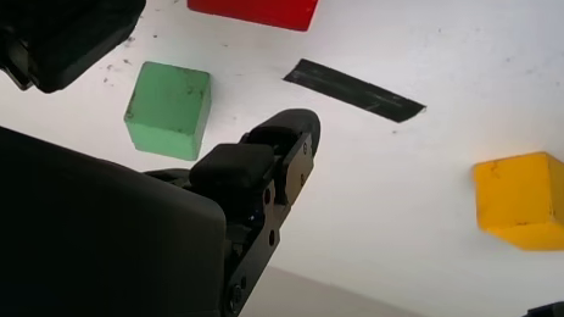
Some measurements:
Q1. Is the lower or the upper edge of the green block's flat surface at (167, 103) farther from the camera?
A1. the upper edge

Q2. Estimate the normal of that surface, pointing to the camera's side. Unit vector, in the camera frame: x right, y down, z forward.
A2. [0.08, -0.32, -0.94]

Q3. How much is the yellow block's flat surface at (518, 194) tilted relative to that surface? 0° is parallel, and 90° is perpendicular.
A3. 58°

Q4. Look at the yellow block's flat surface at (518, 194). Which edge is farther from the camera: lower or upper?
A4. the upper edge

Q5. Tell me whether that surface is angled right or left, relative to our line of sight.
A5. left

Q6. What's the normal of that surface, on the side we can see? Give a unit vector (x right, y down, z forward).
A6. [-0.79, -0.35, -0.50]

